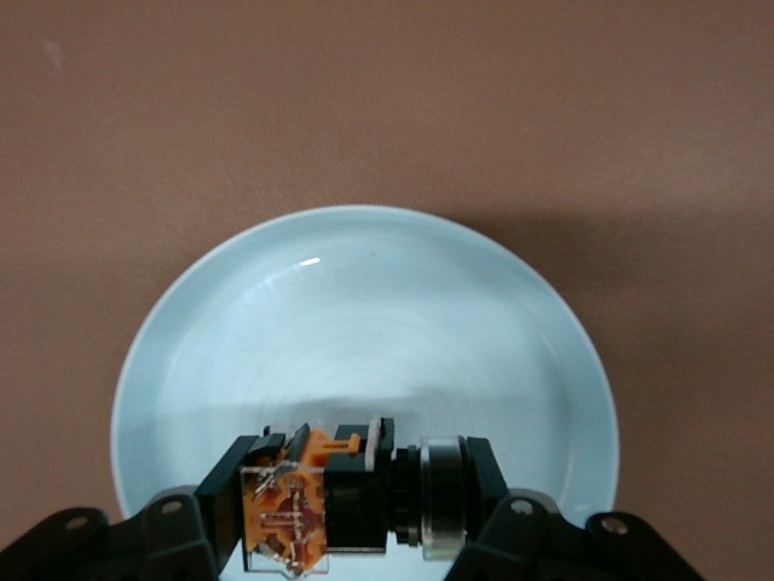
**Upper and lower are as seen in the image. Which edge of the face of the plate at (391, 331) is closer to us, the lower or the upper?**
upper

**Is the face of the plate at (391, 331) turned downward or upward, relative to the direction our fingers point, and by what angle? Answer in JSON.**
{"direction": "down", "degrees": 4}

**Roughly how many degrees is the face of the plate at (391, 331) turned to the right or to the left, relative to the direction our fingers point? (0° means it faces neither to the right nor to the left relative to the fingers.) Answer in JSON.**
{"direction": "left", "degrees": 2}

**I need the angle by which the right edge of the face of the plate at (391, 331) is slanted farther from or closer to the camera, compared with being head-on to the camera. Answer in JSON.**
{"direction": "closer", "degrees": 2}

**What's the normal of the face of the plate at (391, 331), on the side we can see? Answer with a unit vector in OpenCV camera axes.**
(-0.05, 0.14, -0.99)

